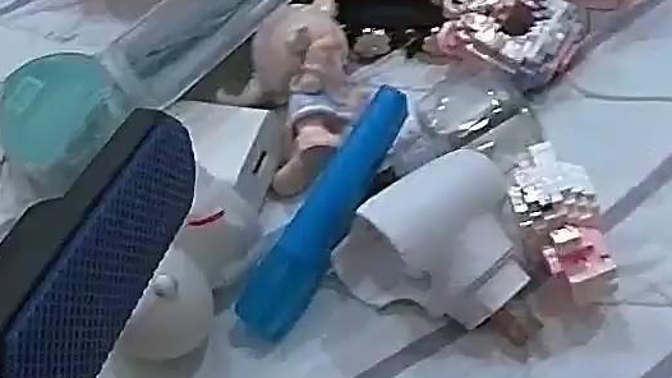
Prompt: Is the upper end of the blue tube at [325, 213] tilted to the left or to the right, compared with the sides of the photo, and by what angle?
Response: 31 deg to the right

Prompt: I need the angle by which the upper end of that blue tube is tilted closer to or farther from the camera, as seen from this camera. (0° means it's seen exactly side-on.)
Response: 13 deg farther from the camera

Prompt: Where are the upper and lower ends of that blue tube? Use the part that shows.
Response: [399, 90] and [253, 334]

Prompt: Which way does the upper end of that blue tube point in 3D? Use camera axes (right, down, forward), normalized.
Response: (0.50, -0.83, 0.25)

